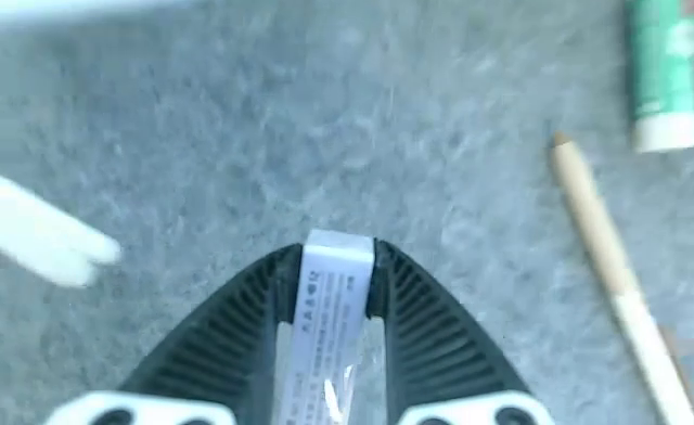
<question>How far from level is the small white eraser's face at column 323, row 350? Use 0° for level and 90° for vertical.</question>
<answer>13 degrees.</answer>
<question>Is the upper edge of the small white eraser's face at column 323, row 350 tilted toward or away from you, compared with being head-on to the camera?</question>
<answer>Toward me.</answer>
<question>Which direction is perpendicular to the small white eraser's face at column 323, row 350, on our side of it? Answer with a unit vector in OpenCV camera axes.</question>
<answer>(0.00, 0.27, -0.96)</answer>
